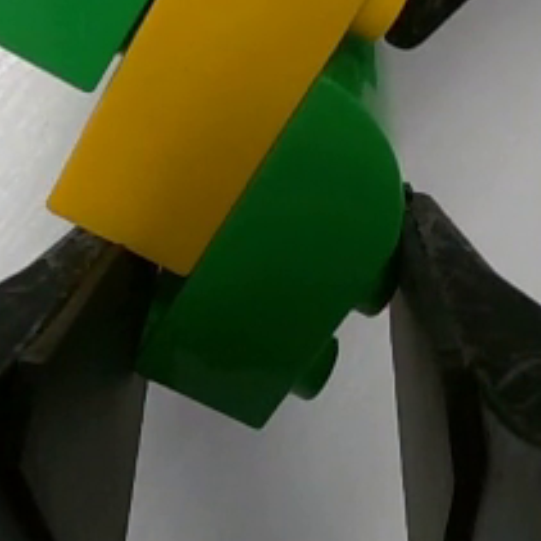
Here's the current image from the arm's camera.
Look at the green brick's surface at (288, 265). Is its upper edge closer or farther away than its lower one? Closer.
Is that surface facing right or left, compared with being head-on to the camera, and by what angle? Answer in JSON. {"direction": "left", "degrees": 1}
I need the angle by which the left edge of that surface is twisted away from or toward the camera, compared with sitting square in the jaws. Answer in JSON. {"direction": "toward", "degrees": 1}
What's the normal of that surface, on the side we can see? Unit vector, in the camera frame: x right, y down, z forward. x=-0.02, y=0.57, z=-0.82
